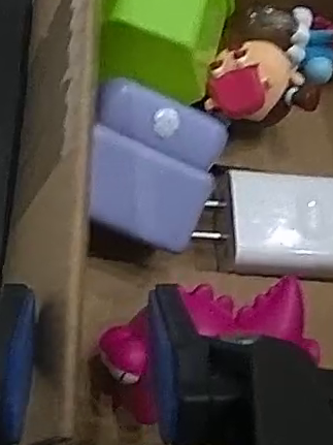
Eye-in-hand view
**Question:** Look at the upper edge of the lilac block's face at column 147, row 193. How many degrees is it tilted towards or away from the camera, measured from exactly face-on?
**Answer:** 3 degrees away from the camera

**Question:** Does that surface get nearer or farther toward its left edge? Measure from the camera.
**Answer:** nearer

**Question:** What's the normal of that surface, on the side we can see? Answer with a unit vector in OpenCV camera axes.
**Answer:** [0.25, -0.01, -0.97]

